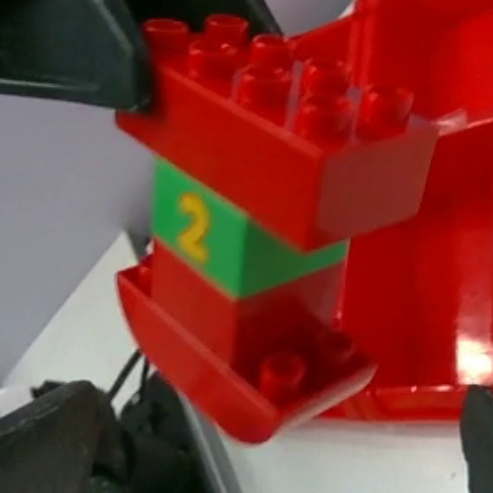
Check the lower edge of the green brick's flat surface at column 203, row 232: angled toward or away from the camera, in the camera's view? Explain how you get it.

Normal (right, down, forward): (-0.77, 0.25, -0.59)
Result: Away from the camera

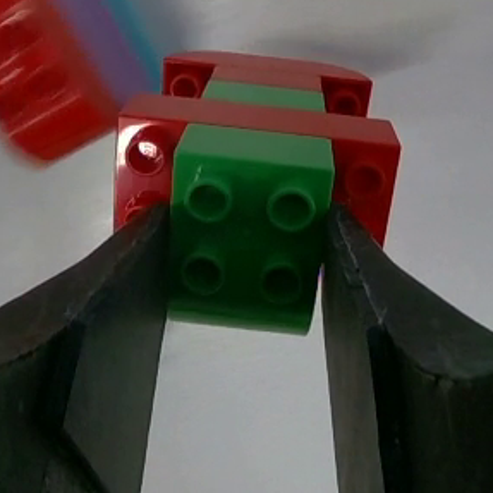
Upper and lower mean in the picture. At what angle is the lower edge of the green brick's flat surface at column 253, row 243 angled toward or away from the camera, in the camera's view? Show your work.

Normal (right, down, forward): (-0.09, 0.41, -0.91)
Result: Away from the camera by 24 degrees

